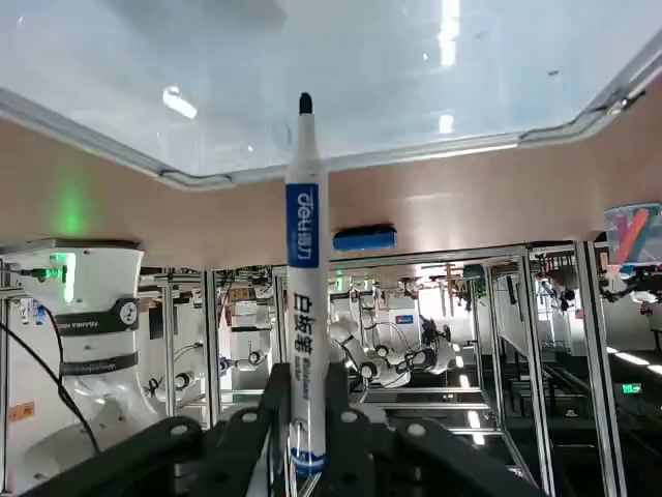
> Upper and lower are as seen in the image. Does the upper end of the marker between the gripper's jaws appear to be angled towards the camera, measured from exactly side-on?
Yes
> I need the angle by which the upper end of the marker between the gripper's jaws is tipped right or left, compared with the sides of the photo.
0°
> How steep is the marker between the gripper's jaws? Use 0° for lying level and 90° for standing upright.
77°
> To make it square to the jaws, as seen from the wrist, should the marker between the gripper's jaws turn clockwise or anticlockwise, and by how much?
Turn it anticlockwise by 1°
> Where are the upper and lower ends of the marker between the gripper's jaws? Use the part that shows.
(307, 93) and (307, 474)
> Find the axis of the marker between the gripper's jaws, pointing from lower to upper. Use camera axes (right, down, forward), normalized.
(0.01, -0.99, -0.12)
